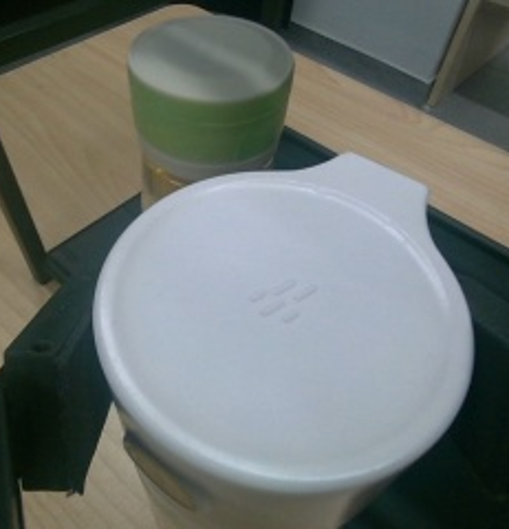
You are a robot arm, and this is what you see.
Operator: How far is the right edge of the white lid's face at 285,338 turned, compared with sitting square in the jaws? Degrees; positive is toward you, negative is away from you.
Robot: -1
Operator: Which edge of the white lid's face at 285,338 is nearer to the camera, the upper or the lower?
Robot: The lower edge
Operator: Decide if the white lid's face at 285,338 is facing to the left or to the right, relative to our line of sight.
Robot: To the right
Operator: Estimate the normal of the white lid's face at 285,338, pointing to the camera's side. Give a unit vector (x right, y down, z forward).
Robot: x=0.07, y=-0.65, z=-0.76
